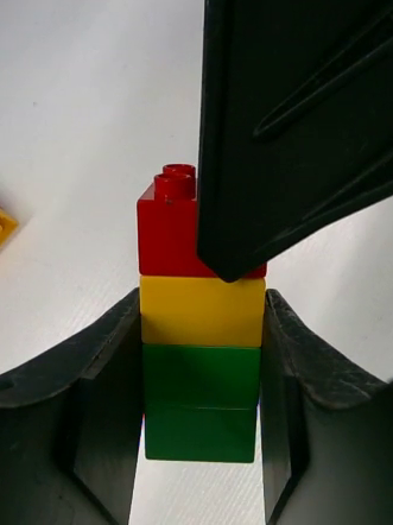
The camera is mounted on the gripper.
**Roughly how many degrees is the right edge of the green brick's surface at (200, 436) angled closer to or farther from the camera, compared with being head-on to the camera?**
4 degrees closer

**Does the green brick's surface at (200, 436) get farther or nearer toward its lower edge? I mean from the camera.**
Farther

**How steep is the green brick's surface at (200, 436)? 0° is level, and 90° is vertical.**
35 degrees

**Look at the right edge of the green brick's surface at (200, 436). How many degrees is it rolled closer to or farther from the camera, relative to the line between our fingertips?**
1 degree closer

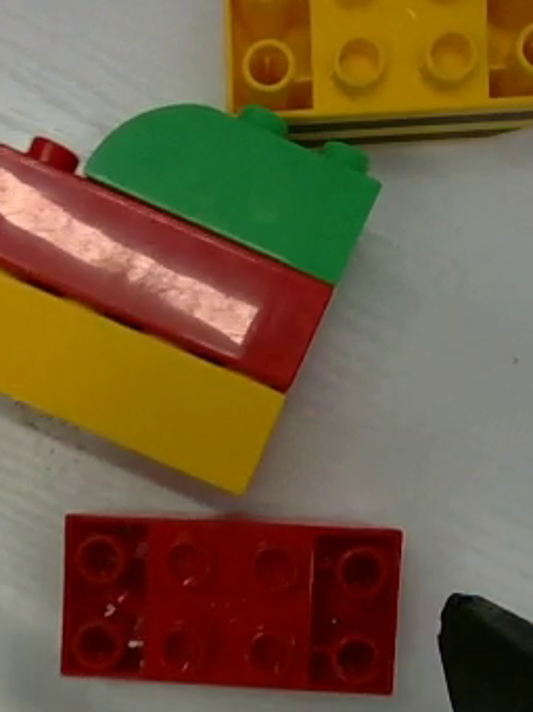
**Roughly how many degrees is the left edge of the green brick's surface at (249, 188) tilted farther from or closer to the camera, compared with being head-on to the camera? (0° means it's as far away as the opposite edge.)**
0 degrees

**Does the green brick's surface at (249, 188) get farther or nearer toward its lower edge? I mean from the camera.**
Nearer

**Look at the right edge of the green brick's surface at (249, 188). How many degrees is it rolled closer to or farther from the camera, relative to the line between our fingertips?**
2 degrees closer

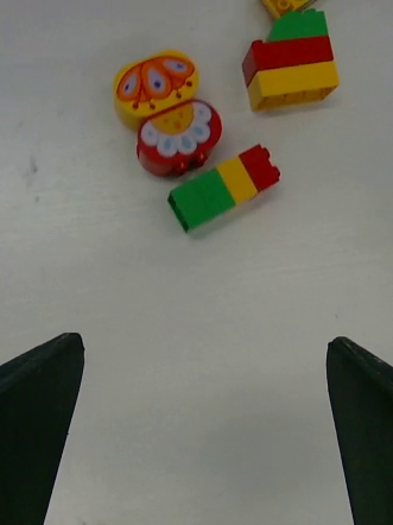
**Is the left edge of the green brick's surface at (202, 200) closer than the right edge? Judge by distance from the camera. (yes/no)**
Yes

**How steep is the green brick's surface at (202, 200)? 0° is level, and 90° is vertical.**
1 degree

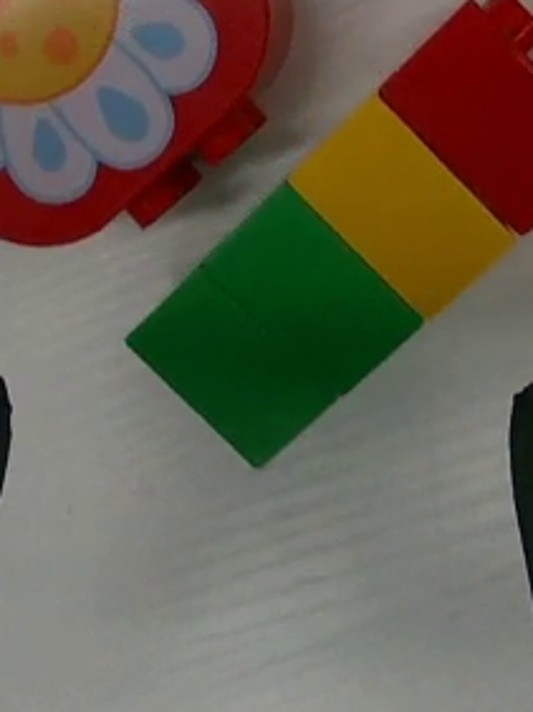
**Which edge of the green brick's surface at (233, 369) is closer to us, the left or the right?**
Right

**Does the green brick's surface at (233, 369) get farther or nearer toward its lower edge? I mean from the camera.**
Farther

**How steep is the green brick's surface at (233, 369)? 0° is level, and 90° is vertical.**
2 degrees

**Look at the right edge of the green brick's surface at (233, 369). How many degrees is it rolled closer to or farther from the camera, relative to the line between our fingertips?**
8 degrees closer

